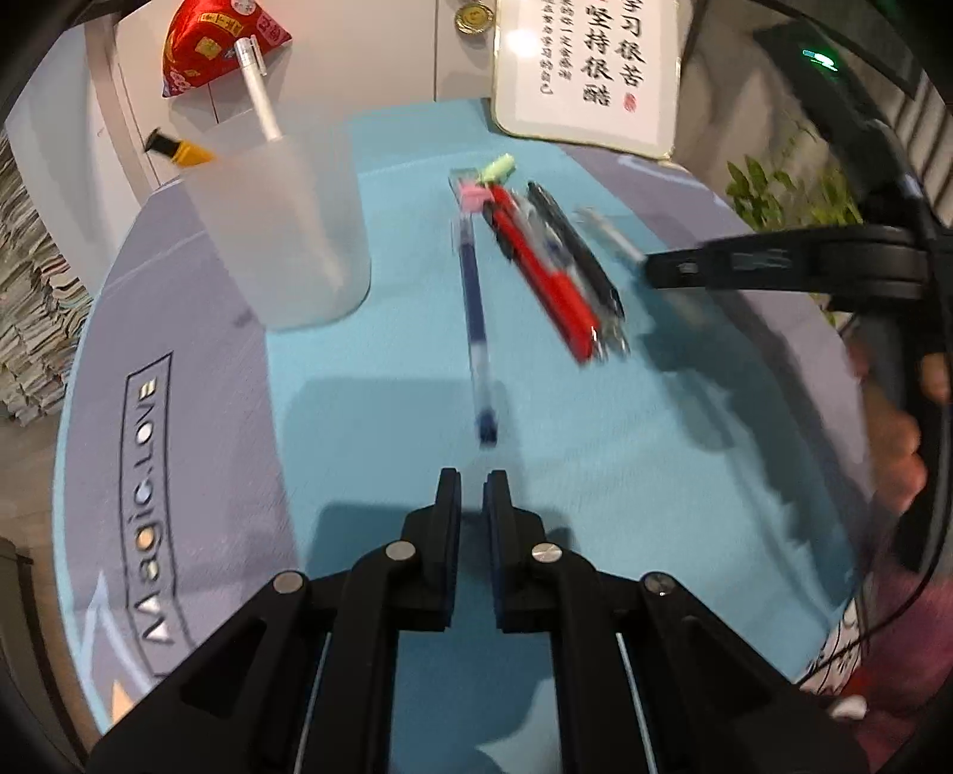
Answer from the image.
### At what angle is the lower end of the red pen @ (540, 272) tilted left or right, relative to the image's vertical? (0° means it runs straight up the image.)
right by 35°

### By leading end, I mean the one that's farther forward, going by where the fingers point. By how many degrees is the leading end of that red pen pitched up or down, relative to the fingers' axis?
up by 46°

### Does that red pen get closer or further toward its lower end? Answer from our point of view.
closer

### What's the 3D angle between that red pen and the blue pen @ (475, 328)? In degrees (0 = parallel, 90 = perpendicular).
16°

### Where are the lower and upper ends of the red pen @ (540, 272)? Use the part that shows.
(595, 356) and (480, 192)

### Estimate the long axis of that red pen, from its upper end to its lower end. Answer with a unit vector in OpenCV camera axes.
x=0.36, y=0.82, z=-0.45

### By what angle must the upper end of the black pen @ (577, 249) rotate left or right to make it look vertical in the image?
turn it right by 34°

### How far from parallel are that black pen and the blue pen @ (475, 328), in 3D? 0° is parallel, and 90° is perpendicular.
8°

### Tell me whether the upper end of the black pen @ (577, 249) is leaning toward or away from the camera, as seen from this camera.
away from the camera

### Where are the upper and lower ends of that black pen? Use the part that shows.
(528, 183) and (622, 319)

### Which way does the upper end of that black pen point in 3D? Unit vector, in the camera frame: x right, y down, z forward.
x=-0.23, y=-0.83, z=0.51

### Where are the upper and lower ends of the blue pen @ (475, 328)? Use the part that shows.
(462, 212) and (489, 446)

